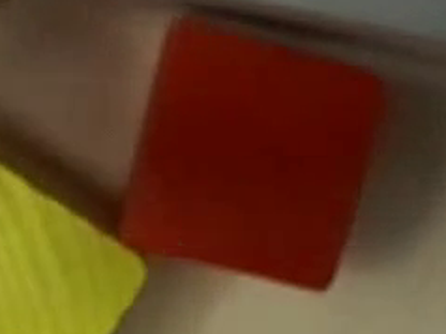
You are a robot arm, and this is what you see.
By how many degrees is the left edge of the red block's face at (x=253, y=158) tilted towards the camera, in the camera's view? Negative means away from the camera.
3
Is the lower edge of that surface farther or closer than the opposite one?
Farther.
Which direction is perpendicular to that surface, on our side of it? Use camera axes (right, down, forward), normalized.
x=0.03, y=0.17, z=-0.99
